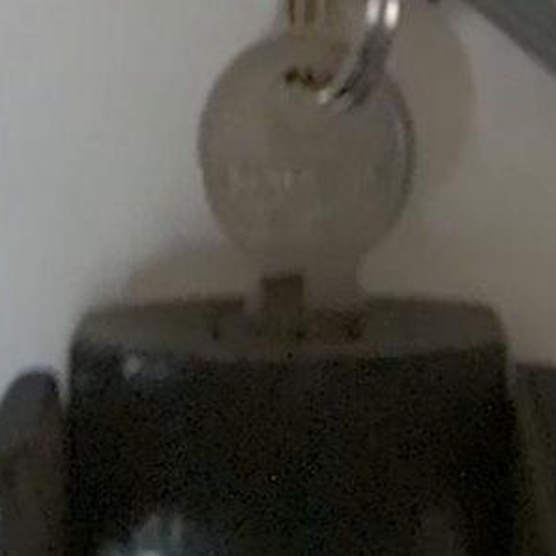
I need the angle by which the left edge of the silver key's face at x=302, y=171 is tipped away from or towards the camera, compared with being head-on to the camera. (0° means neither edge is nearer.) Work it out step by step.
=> Normal (right, down, forward): x=0.01, y=0.24, z=-0.97
Result: towards by 1 degree
